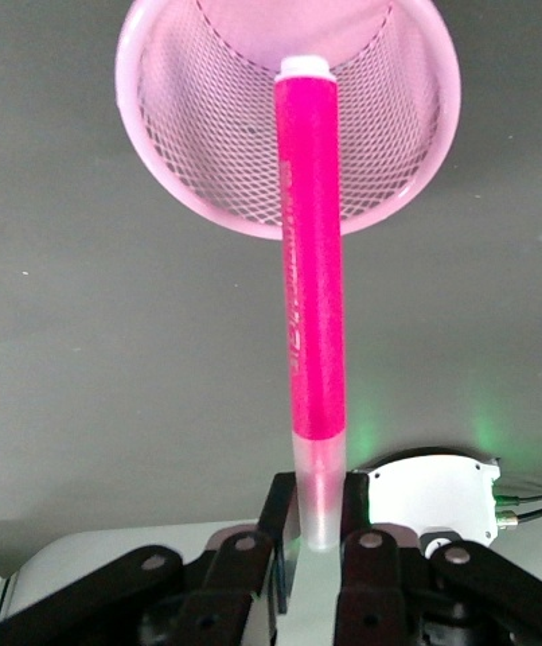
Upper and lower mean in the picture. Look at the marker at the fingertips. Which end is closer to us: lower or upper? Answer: the upper end
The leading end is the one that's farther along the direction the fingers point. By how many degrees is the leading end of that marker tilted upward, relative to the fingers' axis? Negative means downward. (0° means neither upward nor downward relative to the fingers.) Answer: -74
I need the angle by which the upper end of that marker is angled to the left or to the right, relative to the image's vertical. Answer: 3° to the left
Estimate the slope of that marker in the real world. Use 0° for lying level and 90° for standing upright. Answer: 35°
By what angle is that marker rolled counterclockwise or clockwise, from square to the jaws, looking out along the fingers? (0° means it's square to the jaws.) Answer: 0°
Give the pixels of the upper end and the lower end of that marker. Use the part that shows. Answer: (301, 55) and (327, 549)
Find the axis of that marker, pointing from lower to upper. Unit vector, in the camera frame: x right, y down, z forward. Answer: [-0.08, -0.94, -0.34]
